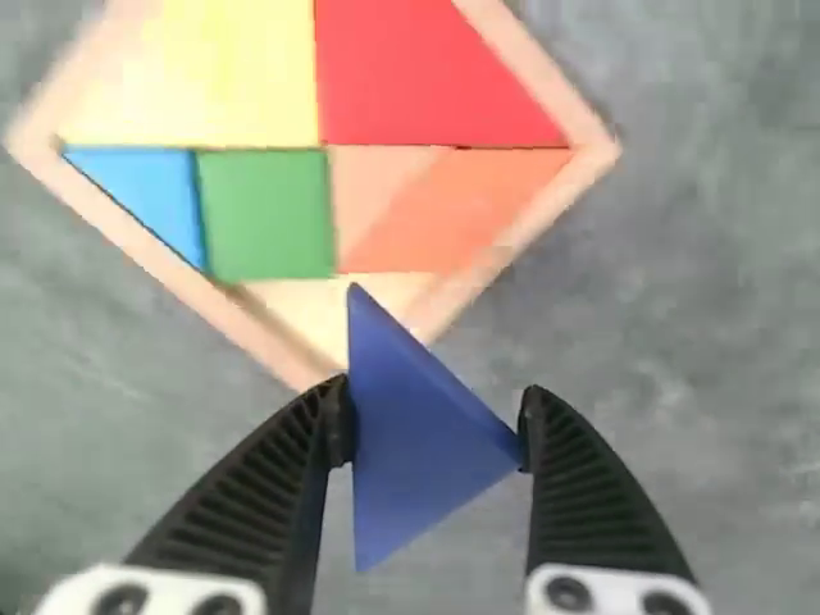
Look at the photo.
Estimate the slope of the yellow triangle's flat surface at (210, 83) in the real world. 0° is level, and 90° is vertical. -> 1°
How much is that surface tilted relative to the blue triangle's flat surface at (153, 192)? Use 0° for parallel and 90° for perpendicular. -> 2°
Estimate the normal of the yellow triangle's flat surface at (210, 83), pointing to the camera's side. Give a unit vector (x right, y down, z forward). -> x=0.02, y=0.31, z=-0.95
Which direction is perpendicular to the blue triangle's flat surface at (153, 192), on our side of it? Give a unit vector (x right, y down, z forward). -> x=0.00, y=0.32, z=-0.95
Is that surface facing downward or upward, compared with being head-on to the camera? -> downward
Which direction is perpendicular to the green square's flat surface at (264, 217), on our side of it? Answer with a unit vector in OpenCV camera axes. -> x=0.03, y=0.30, z=-0.95
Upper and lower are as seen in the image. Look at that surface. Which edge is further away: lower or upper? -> the lower edge
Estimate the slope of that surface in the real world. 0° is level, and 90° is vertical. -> 1°
